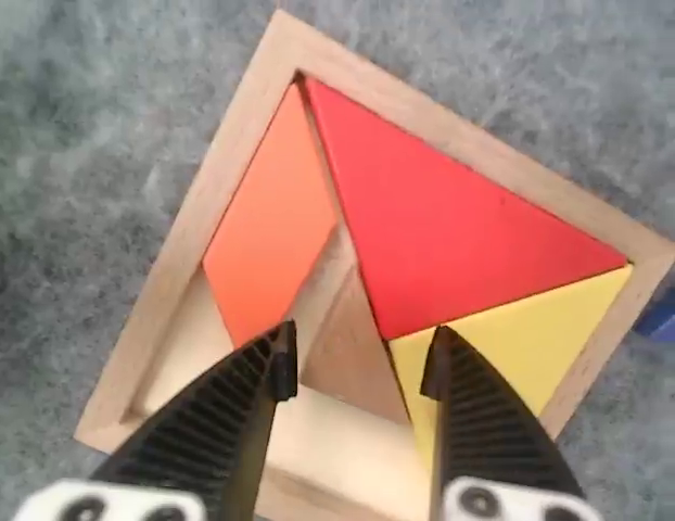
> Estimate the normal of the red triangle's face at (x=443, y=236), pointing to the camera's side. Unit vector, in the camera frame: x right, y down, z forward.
(0.06, 0.18, -0.98)
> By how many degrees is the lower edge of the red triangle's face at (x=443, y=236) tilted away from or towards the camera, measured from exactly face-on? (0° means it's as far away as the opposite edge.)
8 degrees away
